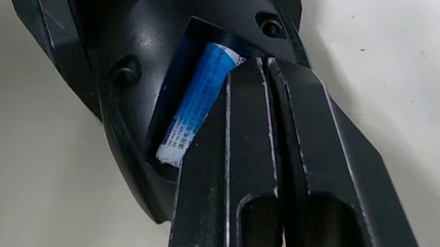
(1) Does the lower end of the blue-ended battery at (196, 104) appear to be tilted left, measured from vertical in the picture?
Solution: yes
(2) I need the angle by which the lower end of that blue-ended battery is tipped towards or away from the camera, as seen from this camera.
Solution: towards the camera by 7 degrees
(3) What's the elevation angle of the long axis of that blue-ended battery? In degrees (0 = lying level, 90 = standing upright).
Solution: 13 degrees
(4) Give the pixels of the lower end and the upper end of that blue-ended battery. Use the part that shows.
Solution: (167, 164) and (223, 46)
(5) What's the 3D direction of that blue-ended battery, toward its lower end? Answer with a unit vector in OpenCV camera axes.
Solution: [-0.42, 0.90, -0.10]
